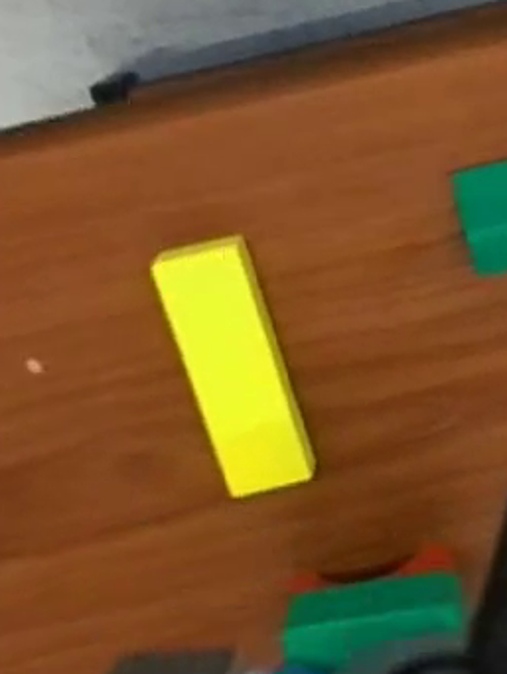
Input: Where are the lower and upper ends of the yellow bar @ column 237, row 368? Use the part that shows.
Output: column 277, row 490 and column 195, row 245
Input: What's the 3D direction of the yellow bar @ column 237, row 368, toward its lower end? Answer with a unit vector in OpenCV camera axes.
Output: (0.28, 0.92, 0.26)
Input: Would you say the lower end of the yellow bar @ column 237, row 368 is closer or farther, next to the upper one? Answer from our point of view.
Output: farther
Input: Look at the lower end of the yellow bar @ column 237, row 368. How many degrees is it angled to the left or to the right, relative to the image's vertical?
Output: to the right by 19 degrees
